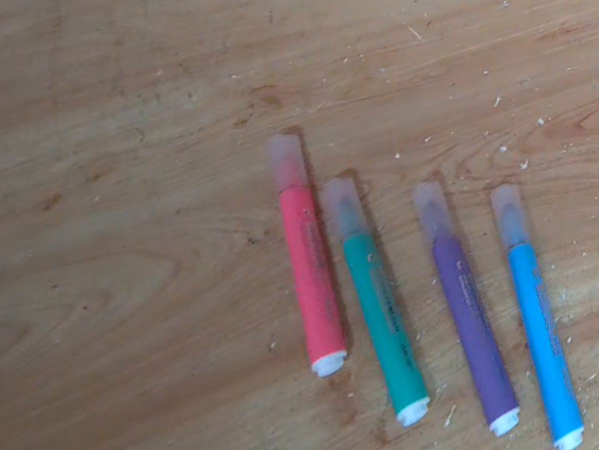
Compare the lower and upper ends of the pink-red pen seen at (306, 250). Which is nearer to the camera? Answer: lower
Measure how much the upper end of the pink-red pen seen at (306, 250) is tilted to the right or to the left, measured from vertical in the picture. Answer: 12 degrees left
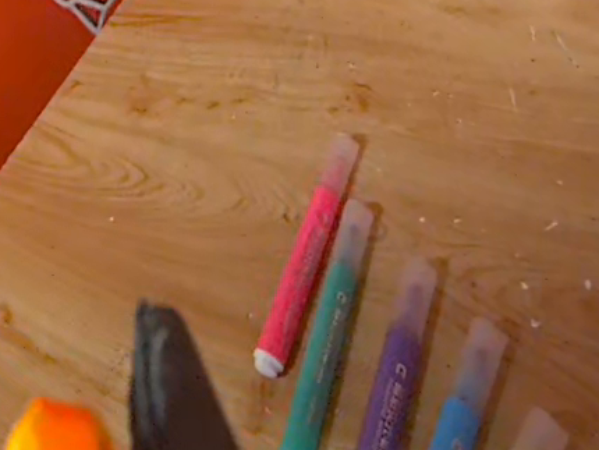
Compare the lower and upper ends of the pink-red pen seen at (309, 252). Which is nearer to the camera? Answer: lower
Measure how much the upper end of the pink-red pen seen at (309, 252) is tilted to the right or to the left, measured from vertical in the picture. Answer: 19 degrees right
